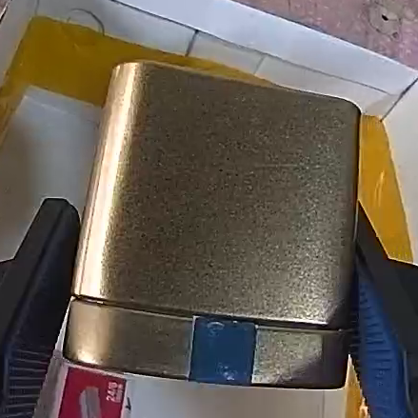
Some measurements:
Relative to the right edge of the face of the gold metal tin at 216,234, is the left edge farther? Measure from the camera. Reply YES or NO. NO
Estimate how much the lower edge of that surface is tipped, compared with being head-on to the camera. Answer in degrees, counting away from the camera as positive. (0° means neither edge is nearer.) -5
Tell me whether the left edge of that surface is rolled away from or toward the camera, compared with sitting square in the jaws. Toward
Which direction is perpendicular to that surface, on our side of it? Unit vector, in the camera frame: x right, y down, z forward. (0.20, -0.13, -0.97)
